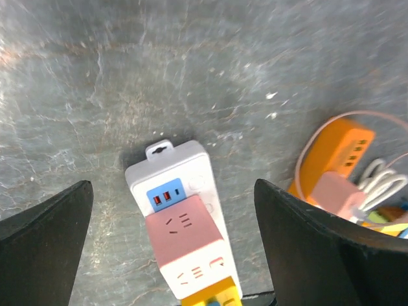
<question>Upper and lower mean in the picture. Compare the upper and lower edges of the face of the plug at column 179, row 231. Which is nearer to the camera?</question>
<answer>the lower edge</answer>
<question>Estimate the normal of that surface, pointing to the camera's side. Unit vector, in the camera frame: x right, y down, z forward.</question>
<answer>x=-0.21, y=-0.75, z=-0.63</answer>
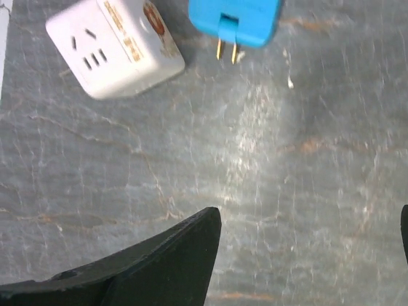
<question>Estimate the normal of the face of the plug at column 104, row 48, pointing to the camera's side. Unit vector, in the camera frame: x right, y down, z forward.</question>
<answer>x=-0.34, y=0.23, z=-0.91</answer>
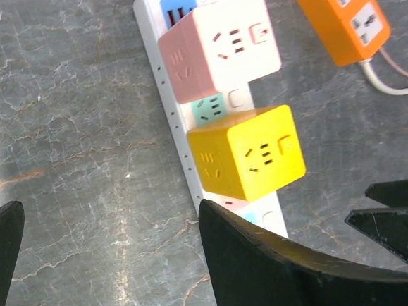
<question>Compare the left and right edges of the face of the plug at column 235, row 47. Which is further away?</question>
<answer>the right edge</answer>
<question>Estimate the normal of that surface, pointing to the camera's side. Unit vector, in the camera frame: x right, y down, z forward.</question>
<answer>x=0.48, y=0.02, z=-0.87</answer>
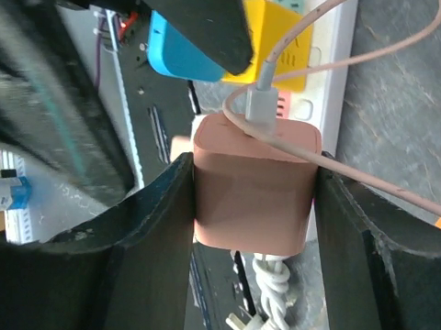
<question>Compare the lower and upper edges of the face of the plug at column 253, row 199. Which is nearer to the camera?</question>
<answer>the upper edge</answer>
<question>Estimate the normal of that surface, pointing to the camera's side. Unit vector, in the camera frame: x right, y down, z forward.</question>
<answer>x=-0.19, y=0.54, z=-0.82</answer>
